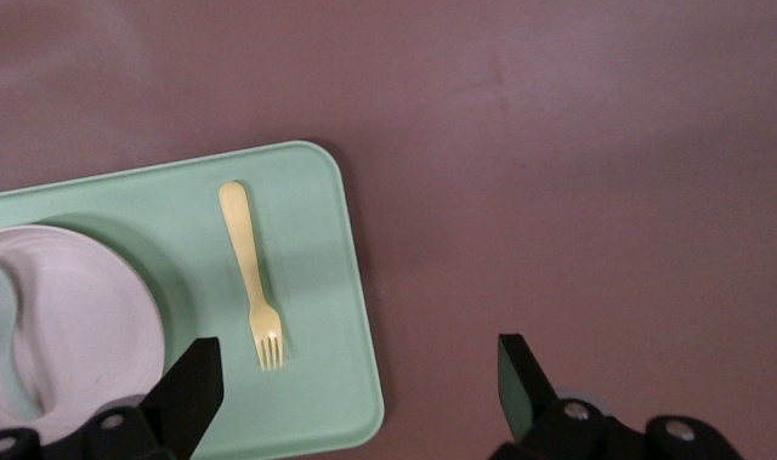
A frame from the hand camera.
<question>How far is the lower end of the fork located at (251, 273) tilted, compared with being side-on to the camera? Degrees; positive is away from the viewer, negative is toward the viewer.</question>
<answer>16</answer>
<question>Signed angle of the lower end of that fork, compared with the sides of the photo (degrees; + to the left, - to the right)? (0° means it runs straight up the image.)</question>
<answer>-14</answer>
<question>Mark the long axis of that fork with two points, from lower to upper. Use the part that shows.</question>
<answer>(275, 368) and (229, 181)</answer>
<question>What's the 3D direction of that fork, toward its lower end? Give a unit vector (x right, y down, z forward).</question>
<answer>x=0.20, y=0.95, z=0.24</answer>
